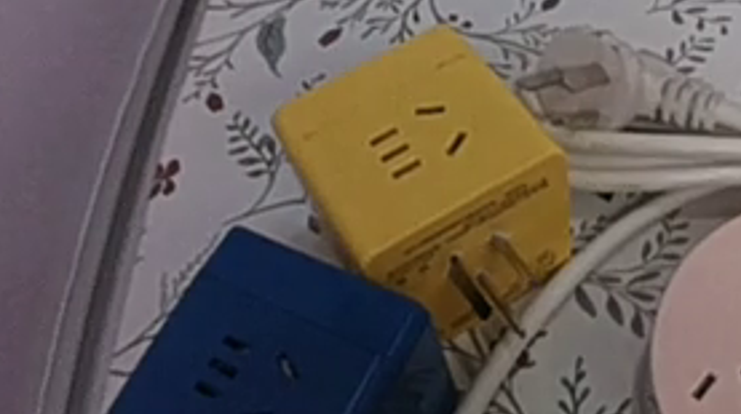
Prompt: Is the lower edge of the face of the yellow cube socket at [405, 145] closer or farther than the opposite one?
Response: Closer.

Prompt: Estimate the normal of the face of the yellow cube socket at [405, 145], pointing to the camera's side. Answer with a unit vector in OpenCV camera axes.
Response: x=-0.21, y=-0.56, z=-0.80

